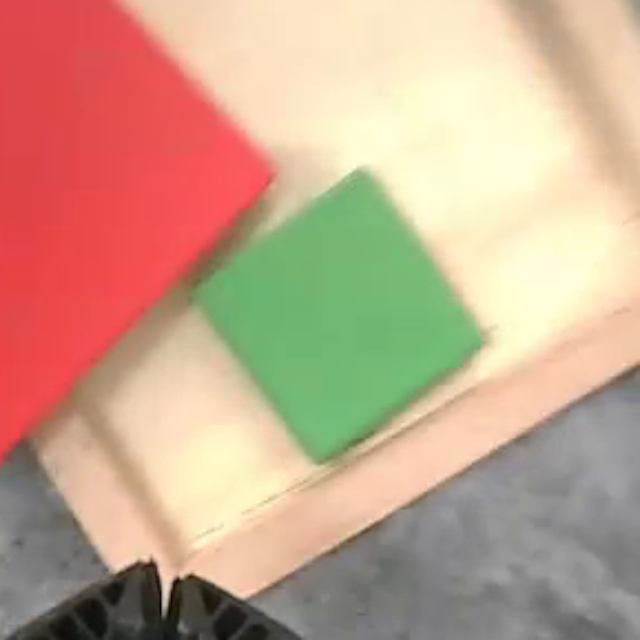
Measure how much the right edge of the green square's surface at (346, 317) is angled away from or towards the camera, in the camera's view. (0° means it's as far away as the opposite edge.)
12 degrees away
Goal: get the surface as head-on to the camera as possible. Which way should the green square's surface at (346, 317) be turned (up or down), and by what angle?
turn it 1 degree up
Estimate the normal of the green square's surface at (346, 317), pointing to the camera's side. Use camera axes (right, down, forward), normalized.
[0.18, 0.01, -0.98]
